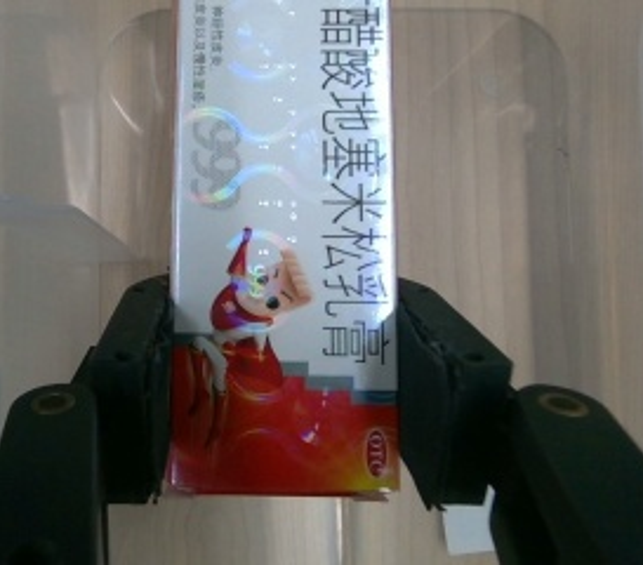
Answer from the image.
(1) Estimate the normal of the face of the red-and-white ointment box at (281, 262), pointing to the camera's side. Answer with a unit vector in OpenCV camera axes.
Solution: (0.14, -0.10, -0.99)
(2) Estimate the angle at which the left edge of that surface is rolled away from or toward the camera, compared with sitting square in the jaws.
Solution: away from the camera by 2°
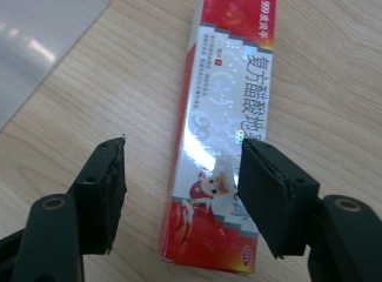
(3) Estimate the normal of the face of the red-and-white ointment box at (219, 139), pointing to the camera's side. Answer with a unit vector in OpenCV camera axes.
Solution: (0.17, -0.20, -0.97)
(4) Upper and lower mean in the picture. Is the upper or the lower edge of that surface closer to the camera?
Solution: the lower edge
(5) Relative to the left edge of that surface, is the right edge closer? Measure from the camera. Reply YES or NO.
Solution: NO
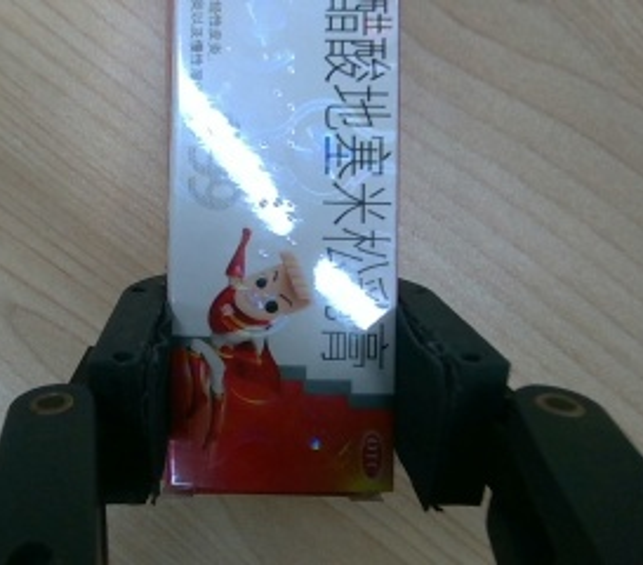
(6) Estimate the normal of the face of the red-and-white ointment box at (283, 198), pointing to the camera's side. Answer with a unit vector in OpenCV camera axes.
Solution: (0.12, 0.03, -0.99)
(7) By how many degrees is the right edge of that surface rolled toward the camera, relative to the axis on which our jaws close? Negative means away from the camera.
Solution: 4
